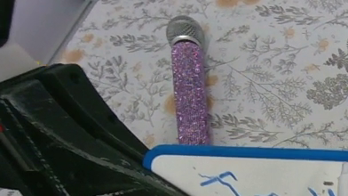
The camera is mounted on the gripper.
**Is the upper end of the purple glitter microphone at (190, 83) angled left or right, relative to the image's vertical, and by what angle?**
5° left

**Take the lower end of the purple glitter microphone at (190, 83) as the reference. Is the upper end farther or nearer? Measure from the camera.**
farther

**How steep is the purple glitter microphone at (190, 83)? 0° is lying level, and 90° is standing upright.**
2°

